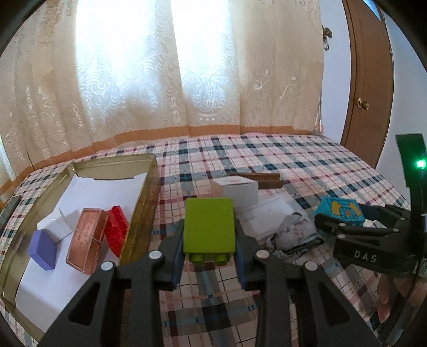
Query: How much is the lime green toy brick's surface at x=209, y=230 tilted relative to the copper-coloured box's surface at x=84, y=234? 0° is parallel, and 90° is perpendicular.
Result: 11 degrees
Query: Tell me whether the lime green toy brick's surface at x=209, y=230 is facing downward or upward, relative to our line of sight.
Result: Up
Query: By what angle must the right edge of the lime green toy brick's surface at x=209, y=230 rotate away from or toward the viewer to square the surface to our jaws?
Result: Turn it away from the viewer by 2 degrees
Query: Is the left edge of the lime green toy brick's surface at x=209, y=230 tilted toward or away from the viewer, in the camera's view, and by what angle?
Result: Away by 1 degree
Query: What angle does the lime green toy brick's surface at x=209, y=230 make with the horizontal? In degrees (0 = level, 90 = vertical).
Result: 21 degrees
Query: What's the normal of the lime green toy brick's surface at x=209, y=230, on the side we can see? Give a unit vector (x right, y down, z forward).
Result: x=0.00, y=-0.59, z=-0.81
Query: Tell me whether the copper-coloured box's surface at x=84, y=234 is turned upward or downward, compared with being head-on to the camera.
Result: Up
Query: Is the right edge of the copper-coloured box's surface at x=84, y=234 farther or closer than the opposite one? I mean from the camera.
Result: Closer
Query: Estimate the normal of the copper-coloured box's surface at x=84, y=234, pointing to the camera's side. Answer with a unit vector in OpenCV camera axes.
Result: x=-0.16, y=-0.65, z=-0.74
